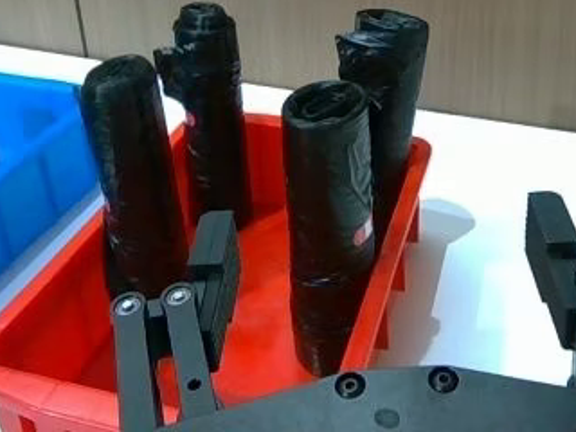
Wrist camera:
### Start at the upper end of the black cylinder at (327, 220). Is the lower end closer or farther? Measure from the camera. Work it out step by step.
Ends: lower (325, 375); upper (330, 81)
Axis, upper to lower (right, down, forward): (0.02, 0.79, 0.61)
Result: Farther.

